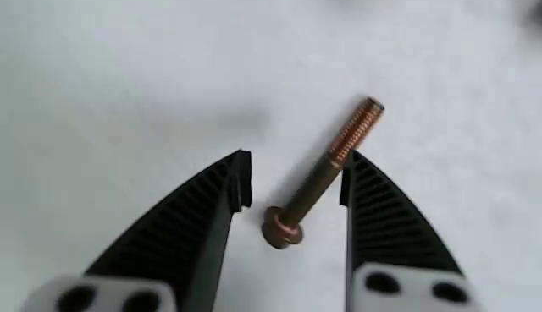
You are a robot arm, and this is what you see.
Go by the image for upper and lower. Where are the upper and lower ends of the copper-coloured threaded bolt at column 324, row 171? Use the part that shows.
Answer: column 377, row 100 and column 270, row 244
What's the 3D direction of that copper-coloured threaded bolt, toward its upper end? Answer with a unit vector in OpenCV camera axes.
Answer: [0.50, -0.75, -0.43]
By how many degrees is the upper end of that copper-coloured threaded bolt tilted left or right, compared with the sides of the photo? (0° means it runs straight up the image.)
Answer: 37° right
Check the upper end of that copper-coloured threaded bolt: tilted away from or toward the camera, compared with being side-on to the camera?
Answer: toward
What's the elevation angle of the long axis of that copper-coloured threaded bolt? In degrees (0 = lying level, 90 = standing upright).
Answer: 1°
